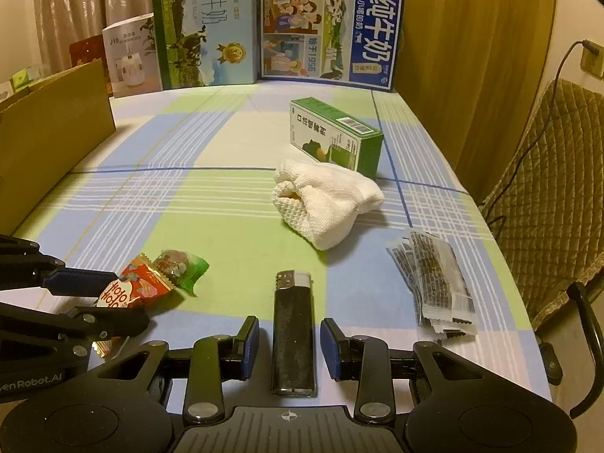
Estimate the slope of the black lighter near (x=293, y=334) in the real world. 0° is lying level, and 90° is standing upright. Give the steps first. Ends: upper (x=293, y=270); lower (x=293, y=396)
Axis, lower to upper (right, down, forward): [-0.02, -0.67, 0.74]
Up: [0.05, -0.74, -0.67]
Result: 0°
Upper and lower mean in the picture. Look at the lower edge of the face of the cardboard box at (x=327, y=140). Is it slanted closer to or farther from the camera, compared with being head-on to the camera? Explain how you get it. Normal (right, down, forward): [-0.83, 0.36, -0.43]
Result: farther
